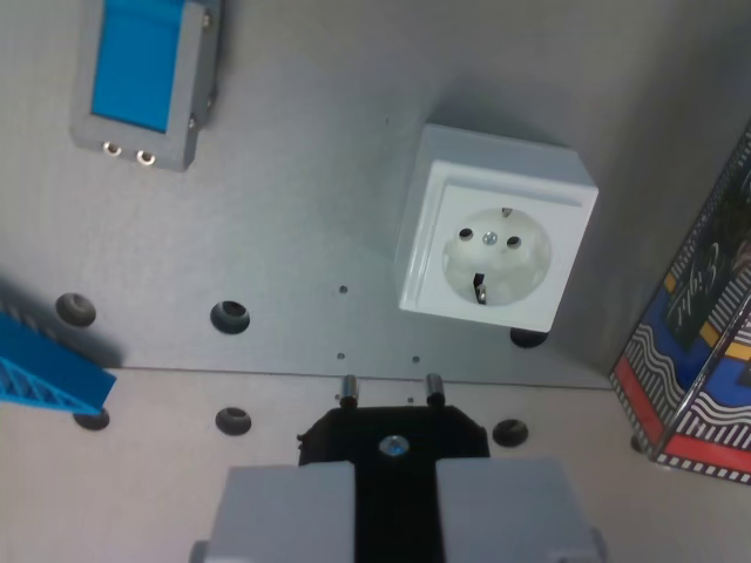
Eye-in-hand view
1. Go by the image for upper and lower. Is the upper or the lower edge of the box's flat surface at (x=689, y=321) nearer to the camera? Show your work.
Normal (right, down, forward): [-0.96, -0.26, -0.13]
Result: Lower
